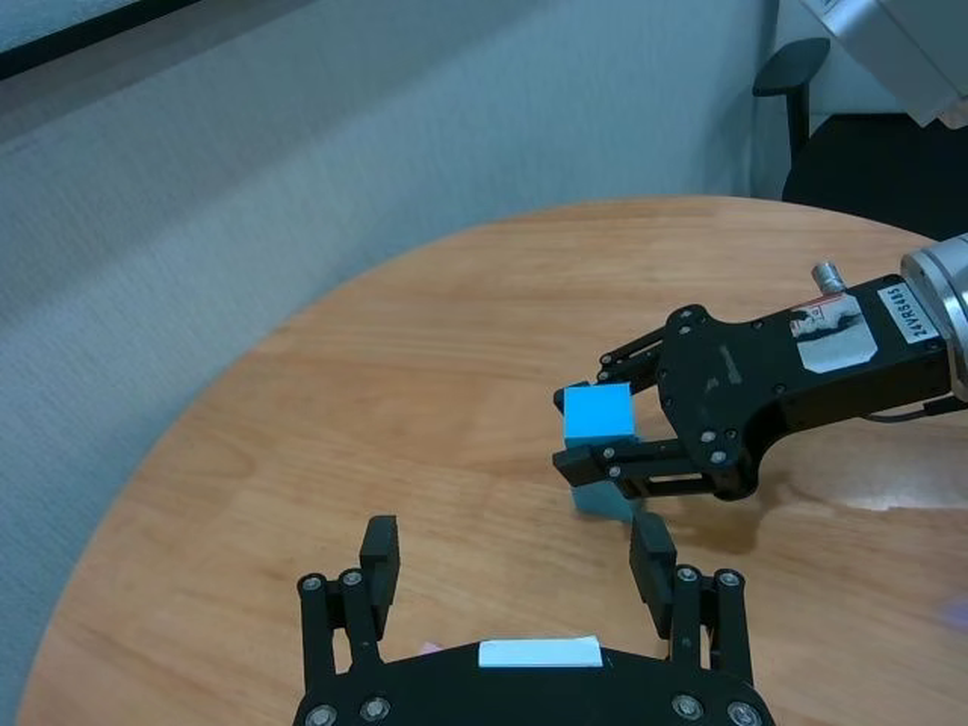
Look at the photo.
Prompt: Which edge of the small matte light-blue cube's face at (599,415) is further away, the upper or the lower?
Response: upper

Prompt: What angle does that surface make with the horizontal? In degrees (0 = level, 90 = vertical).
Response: 2 degrees

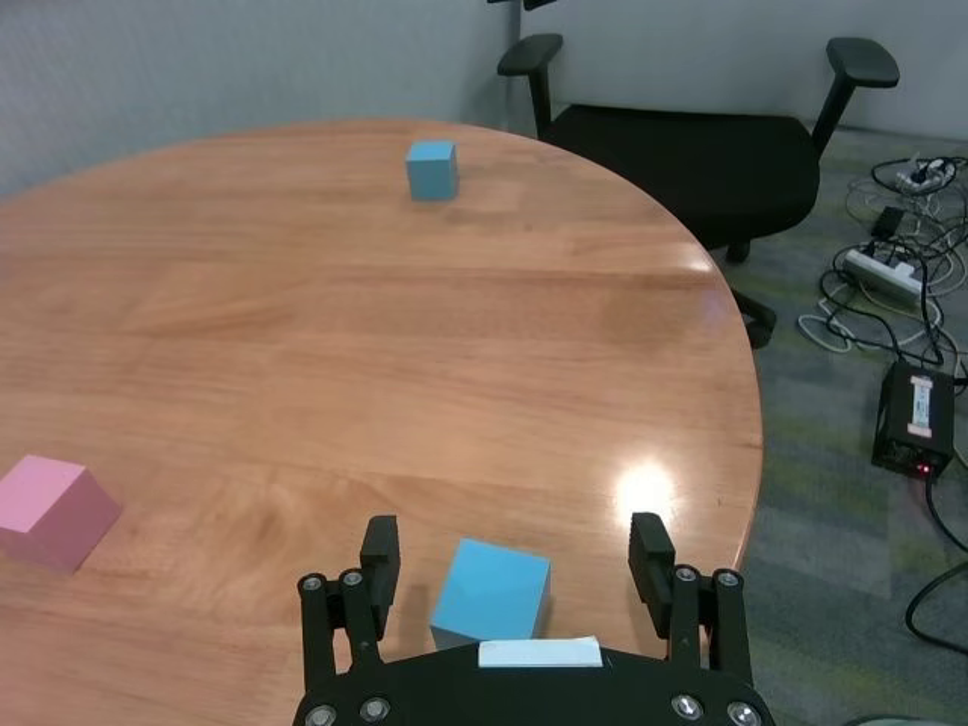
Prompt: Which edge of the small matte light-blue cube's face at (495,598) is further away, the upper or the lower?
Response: upper

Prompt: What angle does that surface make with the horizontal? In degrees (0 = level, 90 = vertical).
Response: 3 degrees

